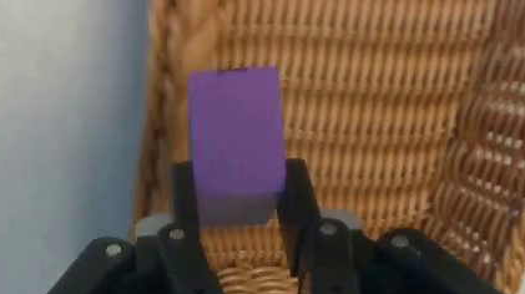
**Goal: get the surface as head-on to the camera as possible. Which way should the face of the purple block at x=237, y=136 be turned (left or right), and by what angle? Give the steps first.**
Normal (right, down, forward): [0.15, -0.39, -0.91]
Result: turn it 8° left

